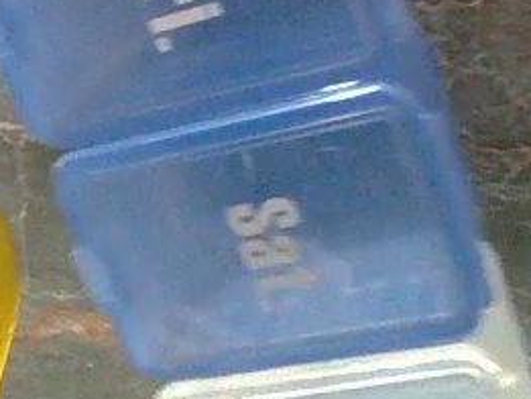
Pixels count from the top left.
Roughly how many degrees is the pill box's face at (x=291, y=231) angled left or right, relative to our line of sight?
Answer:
11° left.
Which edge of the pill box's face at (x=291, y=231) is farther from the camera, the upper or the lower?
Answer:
Lower.
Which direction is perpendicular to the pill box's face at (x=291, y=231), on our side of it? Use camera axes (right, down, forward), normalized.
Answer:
[-0.18, 0.59, -0.79]
